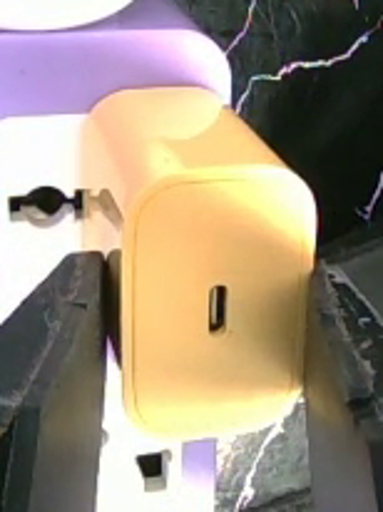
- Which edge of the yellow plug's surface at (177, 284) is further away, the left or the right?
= right
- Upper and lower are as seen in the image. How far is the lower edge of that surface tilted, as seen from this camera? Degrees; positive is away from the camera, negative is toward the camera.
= 23
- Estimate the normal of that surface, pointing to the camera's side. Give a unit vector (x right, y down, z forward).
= x=0.23, y=0.35, z=-0.91
